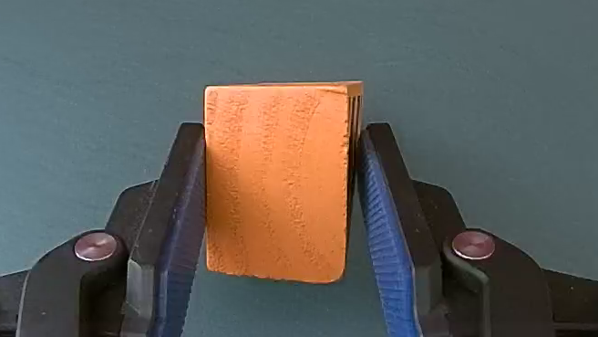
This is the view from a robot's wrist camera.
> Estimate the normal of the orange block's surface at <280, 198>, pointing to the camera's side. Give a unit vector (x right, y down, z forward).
(-0.23, 0.27, -0.94)
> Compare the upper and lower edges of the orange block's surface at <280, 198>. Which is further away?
the lower edge
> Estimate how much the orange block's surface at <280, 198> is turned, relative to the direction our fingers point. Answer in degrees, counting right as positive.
-15
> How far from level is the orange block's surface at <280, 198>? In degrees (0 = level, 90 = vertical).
42 degrees
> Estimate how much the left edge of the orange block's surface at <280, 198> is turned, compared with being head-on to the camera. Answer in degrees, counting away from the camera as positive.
16
